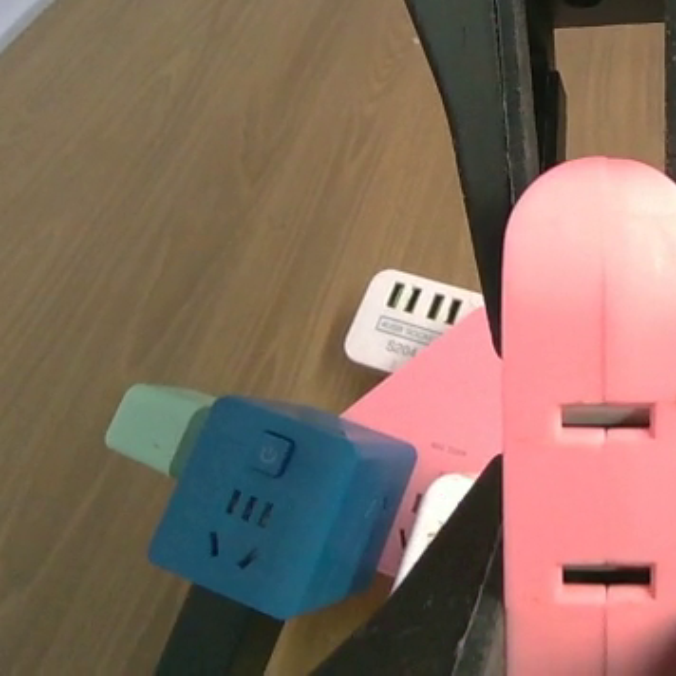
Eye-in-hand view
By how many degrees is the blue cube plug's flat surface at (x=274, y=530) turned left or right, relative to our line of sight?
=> 28 degrees left
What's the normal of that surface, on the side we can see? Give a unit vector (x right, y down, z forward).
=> (-0.42, -0.18, -0.89)
